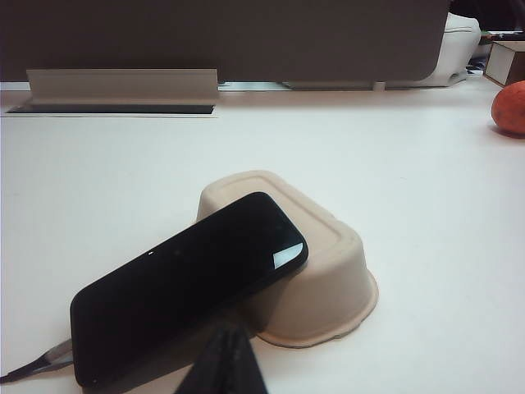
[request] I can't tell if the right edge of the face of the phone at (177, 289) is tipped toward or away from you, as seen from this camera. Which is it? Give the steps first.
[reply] Normal (right, down, forward): x=-0.24, y=-0.67, z=-0.70
Result: toward
